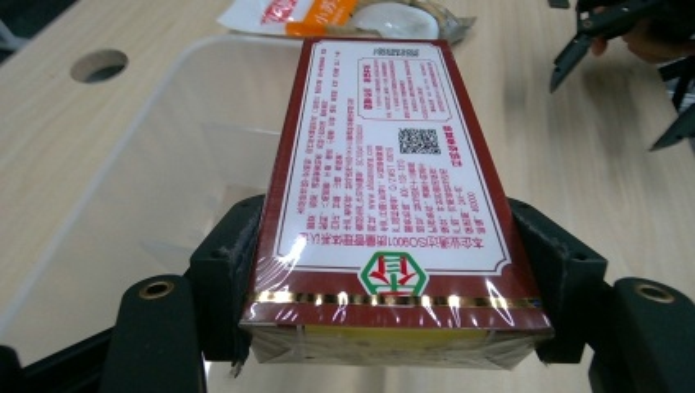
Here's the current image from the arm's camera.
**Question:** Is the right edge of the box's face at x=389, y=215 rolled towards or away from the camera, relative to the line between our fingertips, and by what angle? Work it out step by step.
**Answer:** Normal (right, down, forward): x=0.02, y=-0.64, z=-0.77
Line between the fingertips: x=1.00, y=0.00, z=0.00
Result: 1° away

